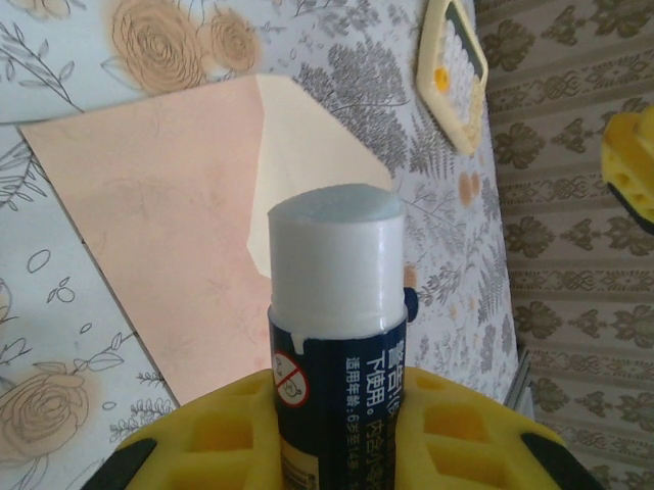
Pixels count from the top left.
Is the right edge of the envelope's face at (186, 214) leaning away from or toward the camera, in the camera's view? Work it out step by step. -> Normal (right, down, forward): (0.78, -0.05, -0.62)
Result: Away
